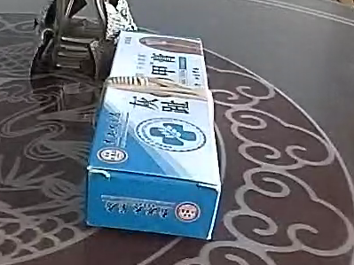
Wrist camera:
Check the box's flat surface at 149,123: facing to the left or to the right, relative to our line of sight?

right

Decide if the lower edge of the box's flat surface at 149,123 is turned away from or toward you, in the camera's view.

toward

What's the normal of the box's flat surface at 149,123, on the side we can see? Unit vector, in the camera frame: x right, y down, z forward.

[0.14, -0.87, -0.47]

